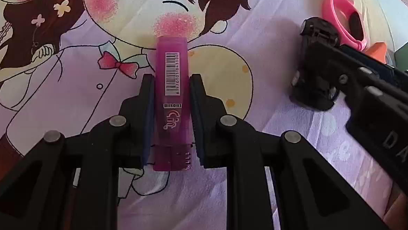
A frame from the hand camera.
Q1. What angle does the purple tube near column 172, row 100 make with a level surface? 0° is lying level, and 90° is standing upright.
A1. 5°

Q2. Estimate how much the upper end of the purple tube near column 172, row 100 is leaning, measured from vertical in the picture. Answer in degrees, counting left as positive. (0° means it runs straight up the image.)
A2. 1

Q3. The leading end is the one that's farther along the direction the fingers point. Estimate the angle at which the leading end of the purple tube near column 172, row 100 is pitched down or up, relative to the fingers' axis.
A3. 50° up

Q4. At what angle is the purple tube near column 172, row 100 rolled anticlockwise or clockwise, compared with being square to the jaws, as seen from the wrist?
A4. 1° anticlockwise

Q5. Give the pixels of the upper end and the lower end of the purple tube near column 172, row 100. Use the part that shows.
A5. column 170, row 27 and column 173, row 171

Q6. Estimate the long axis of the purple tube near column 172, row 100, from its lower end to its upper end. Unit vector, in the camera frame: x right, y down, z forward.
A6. [-0.06, -1.00, 0.02]

